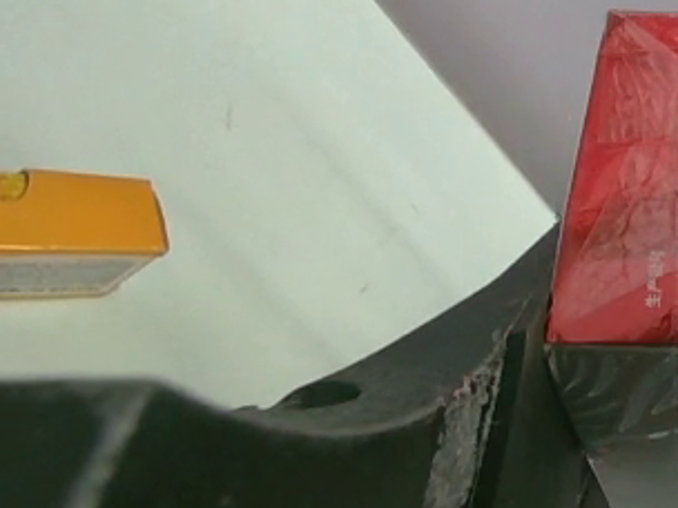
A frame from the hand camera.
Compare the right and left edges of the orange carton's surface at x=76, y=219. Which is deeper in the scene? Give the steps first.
Normal (right, down, forward): x=0.64, y=-0.42, z=-0.64
Result: Right

